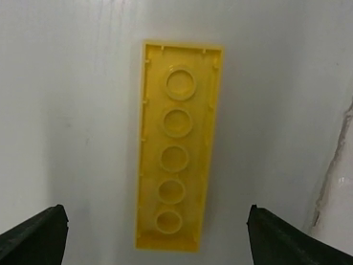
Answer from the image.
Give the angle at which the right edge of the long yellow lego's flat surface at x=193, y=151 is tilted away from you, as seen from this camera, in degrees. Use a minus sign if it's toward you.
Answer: 2
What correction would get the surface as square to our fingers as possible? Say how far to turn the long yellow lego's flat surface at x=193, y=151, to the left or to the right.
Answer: turn it to the right by 1°
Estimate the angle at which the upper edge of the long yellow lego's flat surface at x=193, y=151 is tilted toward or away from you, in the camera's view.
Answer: toward me by 18°
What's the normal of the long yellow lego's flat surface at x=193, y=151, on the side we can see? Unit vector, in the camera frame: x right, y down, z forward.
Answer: (-0.01, 0.26, -0.97)
